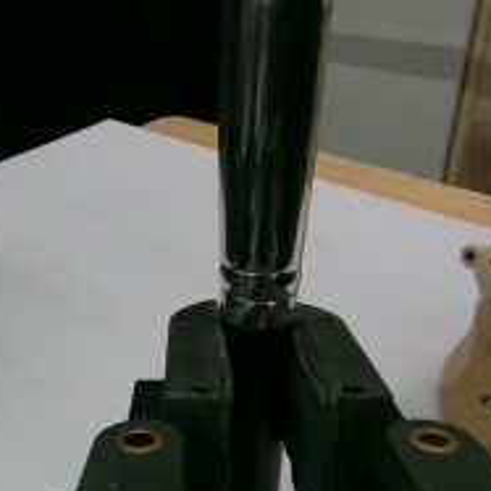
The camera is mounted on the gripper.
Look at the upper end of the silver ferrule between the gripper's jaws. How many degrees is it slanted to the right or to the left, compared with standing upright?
Right by 2 deg

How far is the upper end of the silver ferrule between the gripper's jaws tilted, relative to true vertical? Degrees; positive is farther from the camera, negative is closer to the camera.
6

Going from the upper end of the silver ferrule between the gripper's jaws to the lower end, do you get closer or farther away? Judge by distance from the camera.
Farther away

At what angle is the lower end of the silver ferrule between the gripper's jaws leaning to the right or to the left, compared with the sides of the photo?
Left by 3 deg

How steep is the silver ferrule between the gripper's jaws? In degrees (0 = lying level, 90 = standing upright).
84 deg

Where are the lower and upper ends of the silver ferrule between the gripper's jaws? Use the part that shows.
column 259, row 327 and column 273, row 1

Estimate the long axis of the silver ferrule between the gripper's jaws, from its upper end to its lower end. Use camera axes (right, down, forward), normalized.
x=-0.02, y=0.91, z=0.42

